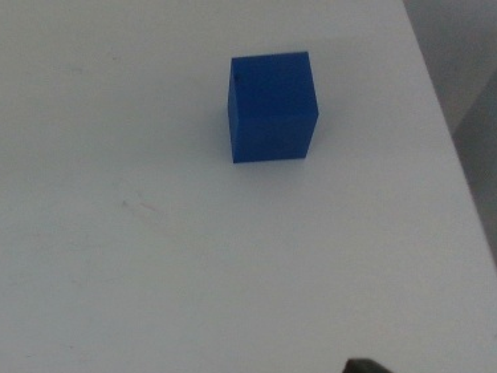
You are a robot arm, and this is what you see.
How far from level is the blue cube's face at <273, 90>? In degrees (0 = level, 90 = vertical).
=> 1°
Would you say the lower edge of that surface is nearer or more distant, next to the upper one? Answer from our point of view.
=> nearer
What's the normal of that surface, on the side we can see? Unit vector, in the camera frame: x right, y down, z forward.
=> x=0.06, y=-0.53, z=-0.85
